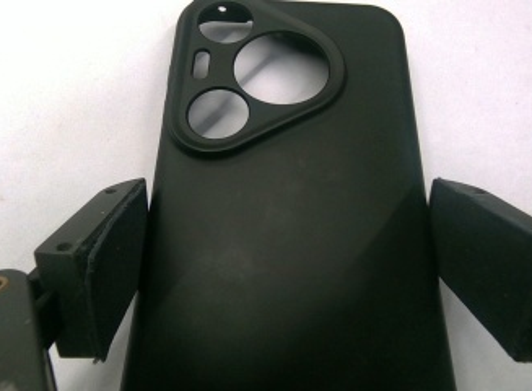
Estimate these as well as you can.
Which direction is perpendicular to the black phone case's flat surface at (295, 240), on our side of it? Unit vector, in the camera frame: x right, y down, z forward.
x=0.03, y=-0.33, z=-0.94

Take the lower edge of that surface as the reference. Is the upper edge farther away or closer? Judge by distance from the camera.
farther away

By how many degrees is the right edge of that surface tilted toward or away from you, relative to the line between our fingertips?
1 degree toward me

